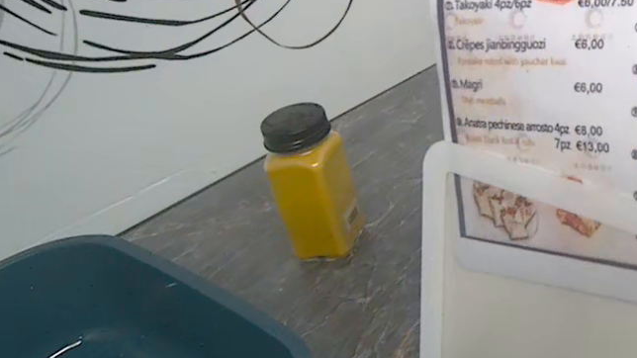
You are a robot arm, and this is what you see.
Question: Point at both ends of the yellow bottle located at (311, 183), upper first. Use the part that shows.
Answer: (290, 105) and (332, 260)

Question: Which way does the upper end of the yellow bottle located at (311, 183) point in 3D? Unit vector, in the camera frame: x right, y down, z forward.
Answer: [-0.24, -0.85, -0.47]

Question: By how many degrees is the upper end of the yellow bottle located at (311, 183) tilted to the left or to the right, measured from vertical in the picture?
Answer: 15 degrees to the left.

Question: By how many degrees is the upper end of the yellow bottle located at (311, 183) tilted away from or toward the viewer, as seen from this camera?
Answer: 28 degrees toward the viewer.

